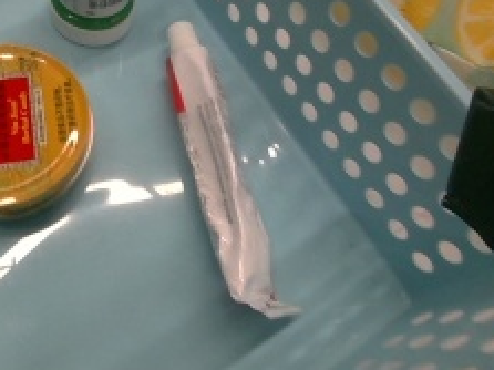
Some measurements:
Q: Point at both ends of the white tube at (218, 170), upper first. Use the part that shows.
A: (174, 22) and (263, 323)
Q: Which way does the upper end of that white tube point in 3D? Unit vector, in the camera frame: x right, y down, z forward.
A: [-0.28, -0.91, 0.30]
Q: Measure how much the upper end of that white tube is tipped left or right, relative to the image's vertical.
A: Left by 17 deg.
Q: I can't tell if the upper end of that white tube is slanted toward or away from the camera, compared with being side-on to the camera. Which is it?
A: Away from the camera.
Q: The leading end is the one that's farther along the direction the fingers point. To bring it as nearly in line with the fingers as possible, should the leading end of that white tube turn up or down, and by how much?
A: Turn it down by 48 deg.
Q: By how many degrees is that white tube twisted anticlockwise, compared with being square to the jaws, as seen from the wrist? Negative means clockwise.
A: 18
